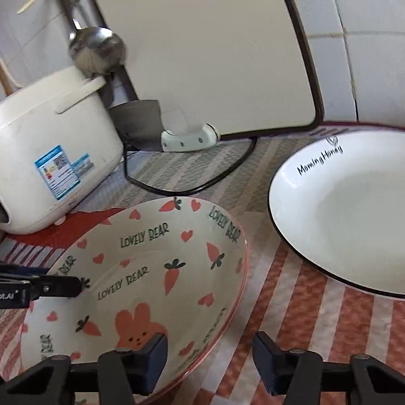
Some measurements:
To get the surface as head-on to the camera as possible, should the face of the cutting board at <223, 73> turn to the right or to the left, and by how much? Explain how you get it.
Normal (right, down, forward): [-0.47, 0.52, -0.71]
Result: turn it 25 deg right
